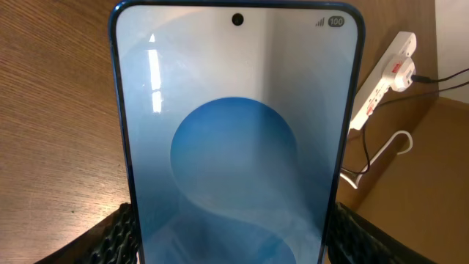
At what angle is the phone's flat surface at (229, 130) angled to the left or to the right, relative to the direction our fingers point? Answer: Right by 1 deg
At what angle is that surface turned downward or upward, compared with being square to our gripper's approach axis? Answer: Up by 9 deg
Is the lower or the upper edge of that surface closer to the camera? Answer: Upper
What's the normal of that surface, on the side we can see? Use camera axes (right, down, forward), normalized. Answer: (0.01, 0.30, -0.95)
